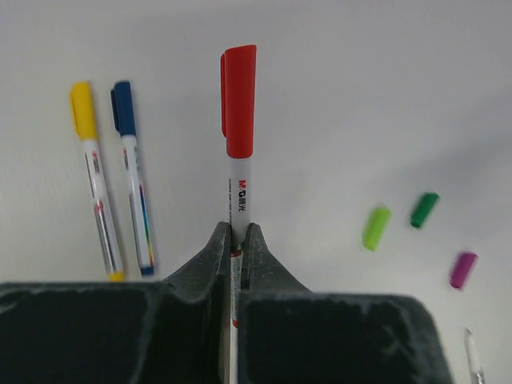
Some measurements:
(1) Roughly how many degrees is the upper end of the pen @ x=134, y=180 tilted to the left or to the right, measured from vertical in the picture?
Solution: 9° left
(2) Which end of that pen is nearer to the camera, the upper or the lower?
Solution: lower
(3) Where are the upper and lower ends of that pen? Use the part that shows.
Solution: x=119, y=81 and x=149, y=275
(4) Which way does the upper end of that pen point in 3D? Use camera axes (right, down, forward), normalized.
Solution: [-0.18, -0.98, 0.08]
